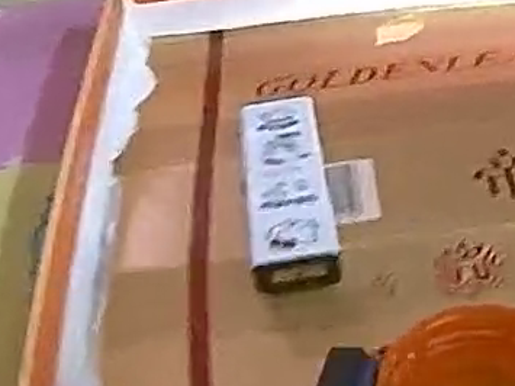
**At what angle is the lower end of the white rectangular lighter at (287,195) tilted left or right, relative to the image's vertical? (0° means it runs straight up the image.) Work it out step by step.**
Ends: lower (297,291); upper (278,98)
Result: right by 6 degrees

